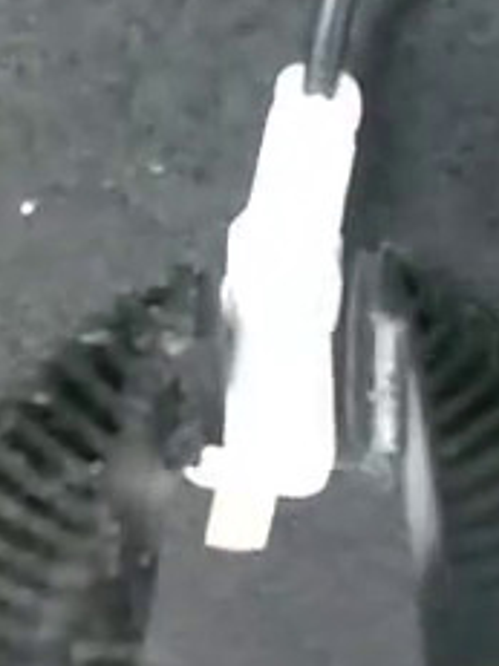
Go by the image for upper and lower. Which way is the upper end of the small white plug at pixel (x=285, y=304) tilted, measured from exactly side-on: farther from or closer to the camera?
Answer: closer
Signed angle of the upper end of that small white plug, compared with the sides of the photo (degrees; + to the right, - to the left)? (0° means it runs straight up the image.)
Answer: 5
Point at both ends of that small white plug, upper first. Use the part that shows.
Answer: (x=306, y=68) and (x=262, y=552)
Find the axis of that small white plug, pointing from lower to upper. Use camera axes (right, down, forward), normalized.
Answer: x=0.07, y=-0.93, z=-0.36
